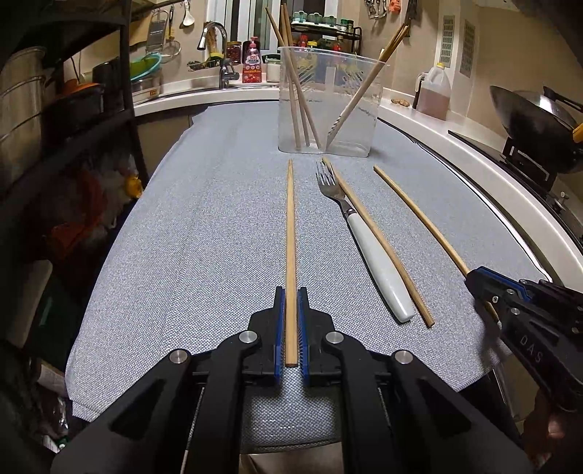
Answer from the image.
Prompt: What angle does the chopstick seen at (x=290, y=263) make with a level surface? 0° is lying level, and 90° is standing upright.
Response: 2 deg

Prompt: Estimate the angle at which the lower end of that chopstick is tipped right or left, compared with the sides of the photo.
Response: 0 deg

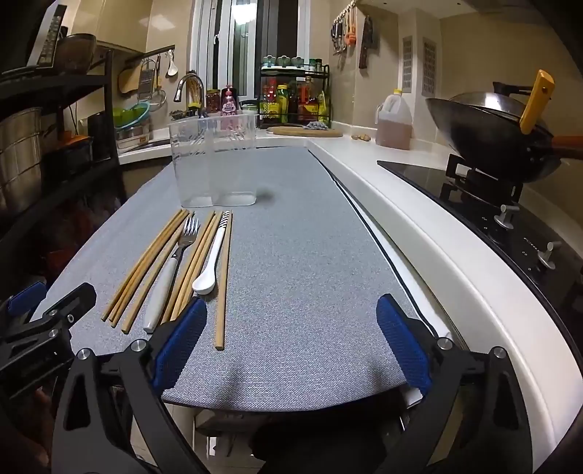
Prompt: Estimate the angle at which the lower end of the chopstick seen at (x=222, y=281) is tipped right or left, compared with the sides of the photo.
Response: left by 5 deg

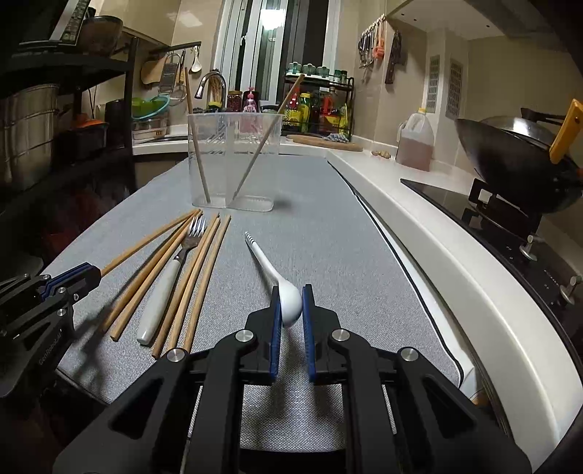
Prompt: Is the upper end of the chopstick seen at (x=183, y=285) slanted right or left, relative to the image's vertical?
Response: right

